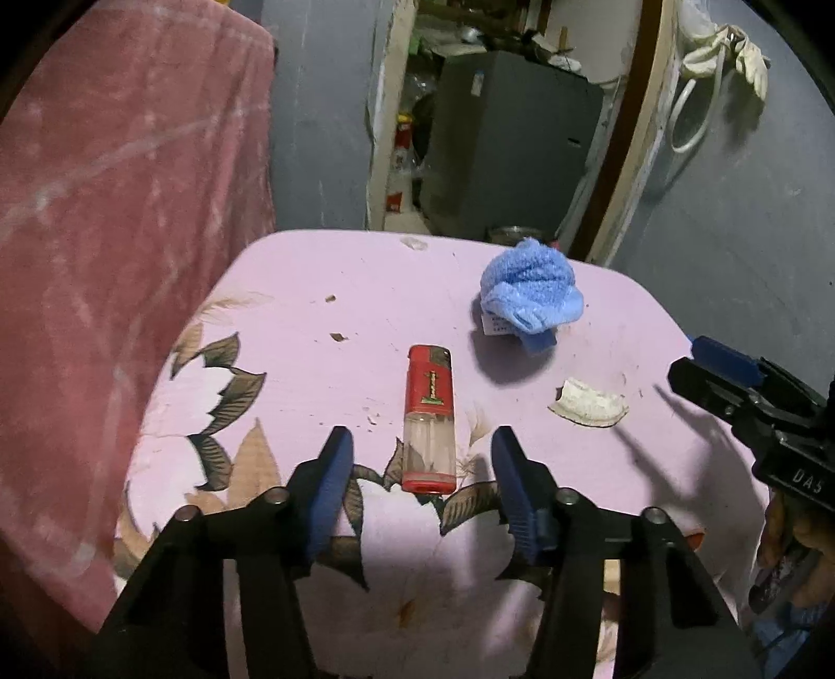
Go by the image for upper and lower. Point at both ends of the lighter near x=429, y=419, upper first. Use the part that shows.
x=427, y=344 and x=431, y=493
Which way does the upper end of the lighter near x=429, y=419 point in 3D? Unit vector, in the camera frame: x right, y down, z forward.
x=0.00, y=-0.70, z=0.72
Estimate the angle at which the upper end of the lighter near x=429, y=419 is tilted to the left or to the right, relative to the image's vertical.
2 deg to the left.
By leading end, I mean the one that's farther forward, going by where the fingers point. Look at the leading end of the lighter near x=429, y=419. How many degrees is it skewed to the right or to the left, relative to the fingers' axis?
0 deg.
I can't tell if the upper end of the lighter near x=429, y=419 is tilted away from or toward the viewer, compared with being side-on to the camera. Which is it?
Away from the viewer.
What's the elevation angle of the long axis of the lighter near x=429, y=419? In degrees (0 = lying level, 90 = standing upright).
2 deg.
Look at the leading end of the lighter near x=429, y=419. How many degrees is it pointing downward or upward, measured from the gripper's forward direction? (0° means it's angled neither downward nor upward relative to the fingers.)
31 deg upward.
